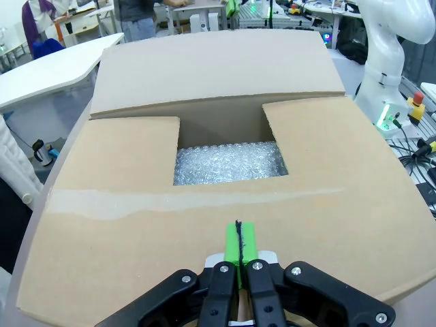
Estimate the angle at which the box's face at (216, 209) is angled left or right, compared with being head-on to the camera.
Left by 4 degrees.
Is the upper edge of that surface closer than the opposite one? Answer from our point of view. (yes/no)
No.
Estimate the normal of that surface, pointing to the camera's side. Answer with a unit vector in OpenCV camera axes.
[-0.05, -0.72, -0.69]
